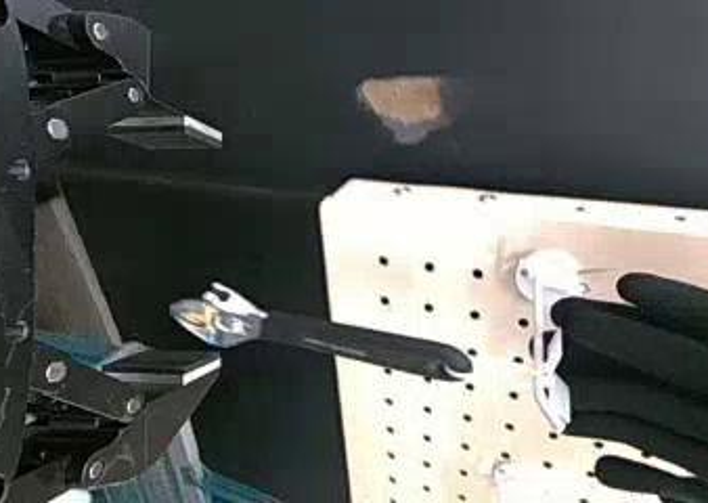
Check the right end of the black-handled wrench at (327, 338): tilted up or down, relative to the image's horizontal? Down
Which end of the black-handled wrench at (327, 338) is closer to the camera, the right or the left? Right
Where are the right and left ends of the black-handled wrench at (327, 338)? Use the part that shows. (472, 367) and (170, 305)
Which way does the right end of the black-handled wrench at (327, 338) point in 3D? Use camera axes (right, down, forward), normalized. [0.92, 0.14, -0.38]
